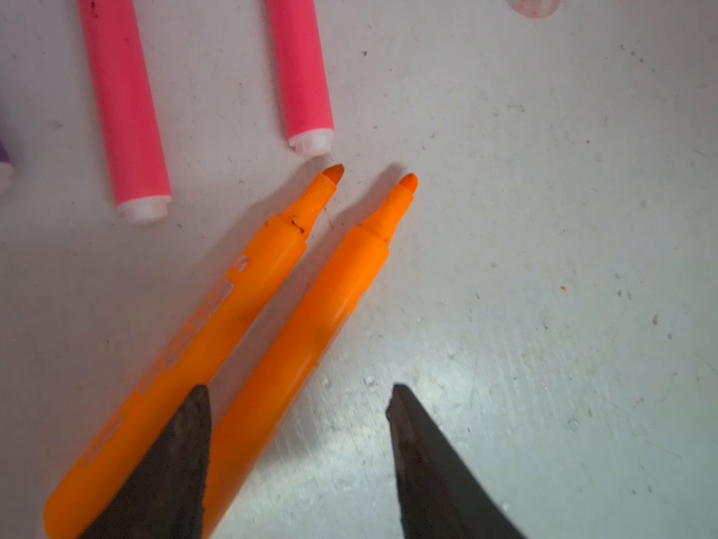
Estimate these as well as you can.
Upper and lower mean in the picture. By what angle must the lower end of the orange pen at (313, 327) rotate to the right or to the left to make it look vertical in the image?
turn it right by 33°
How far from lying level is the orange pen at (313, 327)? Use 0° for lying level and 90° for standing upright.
0°
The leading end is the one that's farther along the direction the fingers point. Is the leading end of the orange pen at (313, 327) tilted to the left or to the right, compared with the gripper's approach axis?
right
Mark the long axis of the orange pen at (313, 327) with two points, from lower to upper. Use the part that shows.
(188, 518) and (413, 175)
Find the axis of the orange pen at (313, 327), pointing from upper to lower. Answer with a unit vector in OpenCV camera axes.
(-0.57, 0.81, -0.16)
